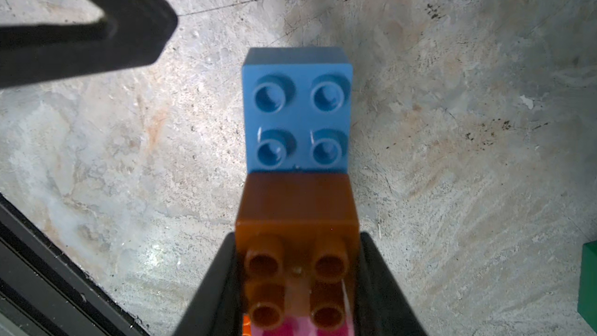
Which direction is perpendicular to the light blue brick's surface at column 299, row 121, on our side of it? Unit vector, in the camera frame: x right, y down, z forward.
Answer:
[-0.01, 0.48, -0.88]
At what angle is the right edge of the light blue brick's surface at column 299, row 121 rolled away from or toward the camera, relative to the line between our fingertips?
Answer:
1° toward
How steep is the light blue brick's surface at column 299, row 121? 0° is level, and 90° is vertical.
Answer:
9°
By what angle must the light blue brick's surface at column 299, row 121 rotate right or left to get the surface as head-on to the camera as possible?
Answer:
0°
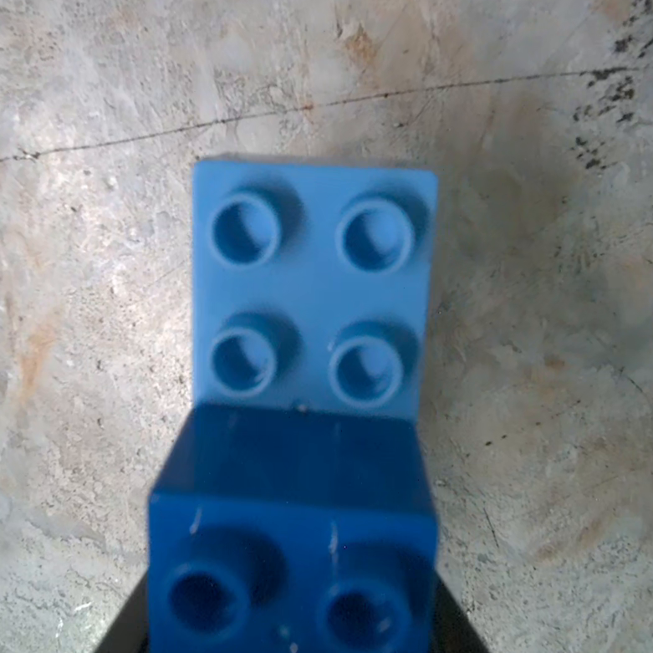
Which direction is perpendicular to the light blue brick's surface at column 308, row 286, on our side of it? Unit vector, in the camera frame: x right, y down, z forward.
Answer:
[0.03, 0.21, -0.98]
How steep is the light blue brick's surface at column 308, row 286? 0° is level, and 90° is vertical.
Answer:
7°
